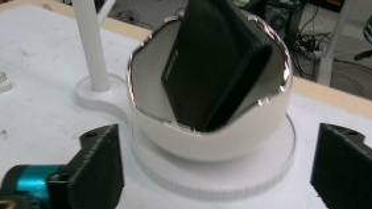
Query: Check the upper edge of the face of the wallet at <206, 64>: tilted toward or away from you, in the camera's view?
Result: away from me
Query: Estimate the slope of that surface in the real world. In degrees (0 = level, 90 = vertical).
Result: 69 degrees
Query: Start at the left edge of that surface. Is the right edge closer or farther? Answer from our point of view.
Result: closer
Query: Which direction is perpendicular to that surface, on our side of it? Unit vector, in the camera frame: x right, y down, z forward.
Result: x=-0.85, y=-0.08, z=-0.52
